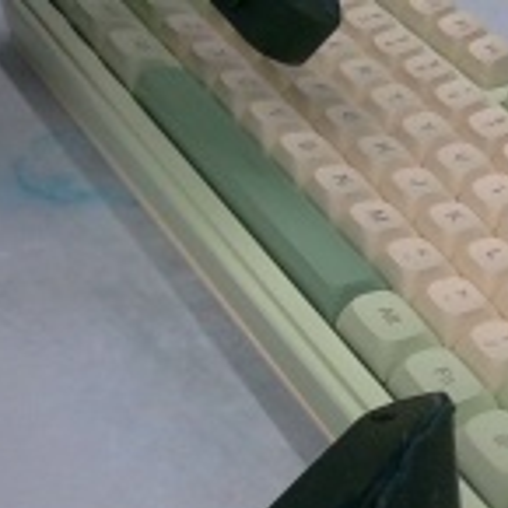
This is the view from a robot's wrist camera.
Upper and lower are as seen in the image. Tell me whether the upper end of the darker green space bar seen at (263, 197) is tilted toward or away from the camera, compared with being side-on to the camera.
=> Away from the camera.
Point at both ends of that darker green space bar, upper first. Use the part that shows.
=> (150, 70) and (358, 305)
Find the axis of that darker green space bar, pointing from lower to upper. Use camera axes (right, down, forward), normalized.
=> x=-0.40, y=-0.54, z=0.74
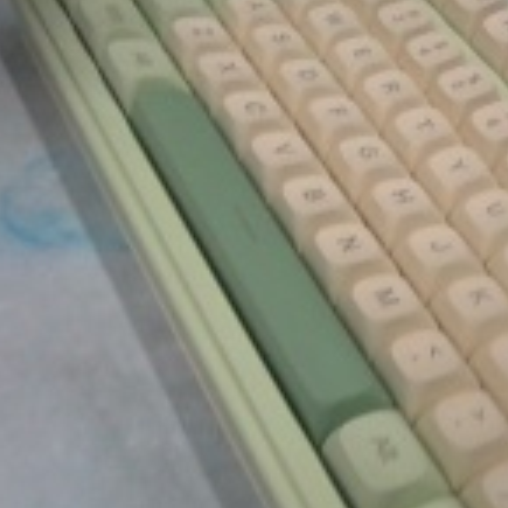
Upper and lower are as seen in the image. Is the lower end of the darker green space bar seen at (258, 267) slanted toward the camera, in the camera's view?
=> Yep.
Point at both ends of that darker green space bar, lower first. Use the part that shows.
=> (355, 424) and (146, 85)
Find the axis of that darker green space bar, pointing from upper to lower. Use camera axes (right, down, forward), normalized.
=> x=0.35, y=0.62, z=-0.70
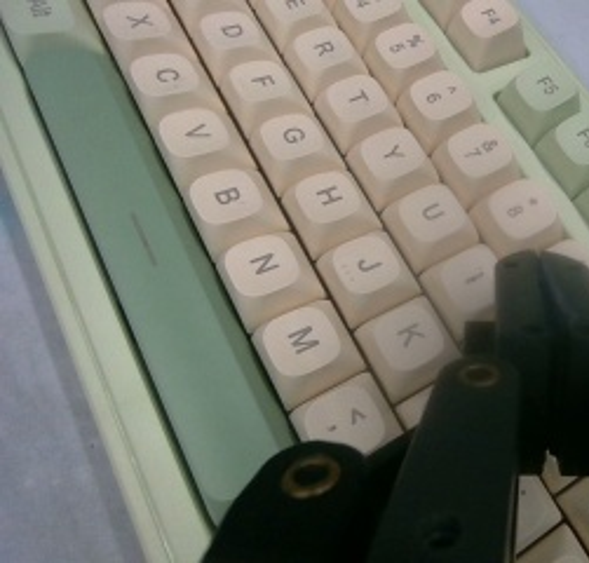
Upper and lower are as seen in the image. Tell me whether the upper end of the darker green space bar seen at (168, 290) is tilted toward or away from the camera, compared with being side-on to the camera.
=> Away from the camera.
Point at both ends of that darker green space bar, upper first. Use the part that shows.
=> (62, 47) and (258, 497)
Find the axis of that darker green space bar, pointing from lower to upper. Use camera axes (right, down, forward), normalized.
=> x=-0.39, y=-0.80, z=0.45
